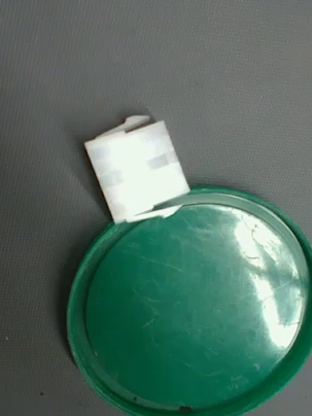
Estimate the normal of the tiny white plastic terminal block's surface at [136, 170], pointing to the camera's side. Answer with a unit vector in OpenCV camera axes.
(0.08, 0.19, -0.98)
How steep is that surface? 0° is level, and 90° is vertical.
4 deg.
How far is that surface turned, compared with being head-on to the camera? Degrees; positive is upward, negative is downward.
-8
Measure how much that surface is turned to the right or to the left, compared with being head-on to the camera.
Right by 3 deg.
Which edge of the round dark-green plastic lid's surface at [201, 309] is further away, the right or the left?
Right.
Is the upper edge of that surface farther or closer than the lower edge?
Closer.
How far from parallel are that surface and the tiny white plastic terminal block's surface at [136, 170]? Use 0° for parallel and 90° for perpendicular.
2 deg.
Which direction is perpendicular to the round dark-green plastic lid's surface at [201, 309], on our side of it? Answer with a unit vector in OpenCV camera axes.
(0.10, 0.21, -0.97)
